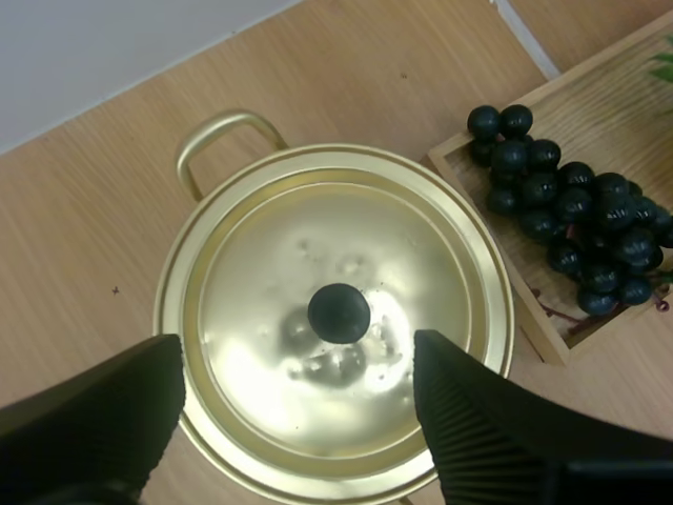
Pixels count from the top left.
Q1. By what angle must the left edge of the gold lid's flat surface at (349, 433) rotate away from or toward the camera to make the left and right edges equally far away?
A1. Turn it away from the camera by 5 degrees.

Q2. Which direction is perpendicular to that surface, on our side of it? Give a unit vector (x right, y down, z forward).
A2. x=0.06, y=-0.14, z=-0.99

